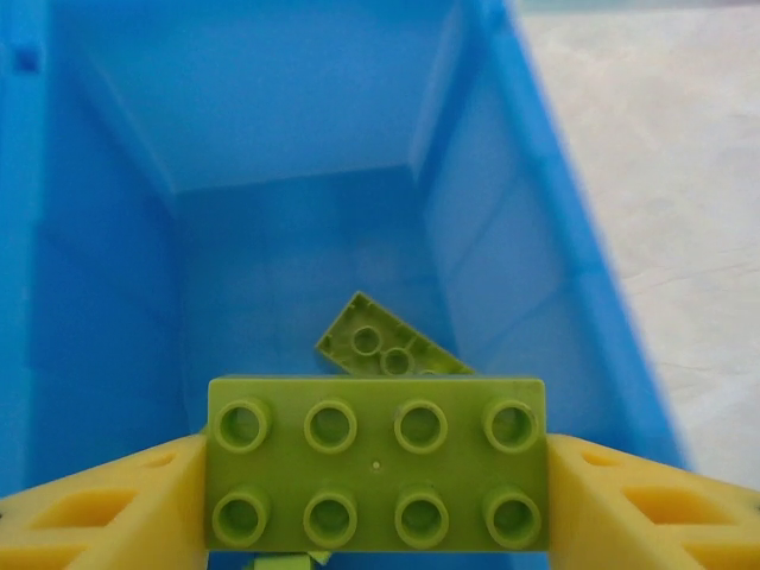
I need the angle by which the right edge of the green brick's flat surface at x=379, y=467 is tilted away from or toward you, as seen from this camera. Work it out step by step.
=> Normal (right, down, forward): (0.01, -0.07, -1.00)
Result: 0°
